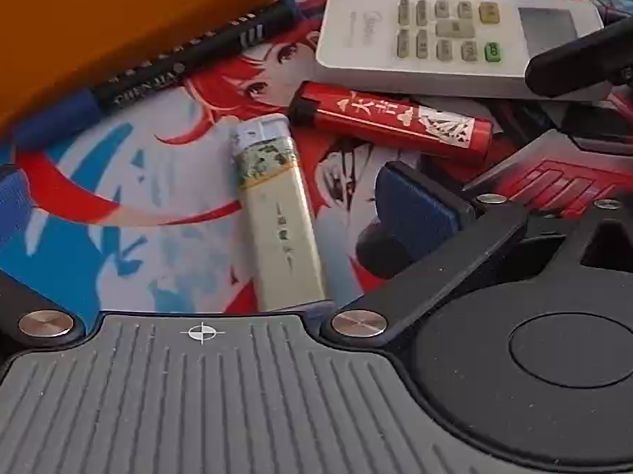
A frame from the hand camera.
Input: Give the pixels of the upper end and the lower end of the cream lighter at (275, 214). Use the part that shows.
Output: (256, 117) and (293, 310)
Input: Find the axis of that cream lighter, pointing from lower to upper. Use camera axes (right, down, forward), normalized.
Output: (-0.21, -0.85, 0.48)
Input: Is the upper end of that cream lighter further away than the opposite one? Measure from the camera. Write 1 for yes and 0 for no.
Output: 1
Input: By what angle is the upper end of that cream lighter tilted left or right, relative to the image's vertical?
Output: 11 degrees left
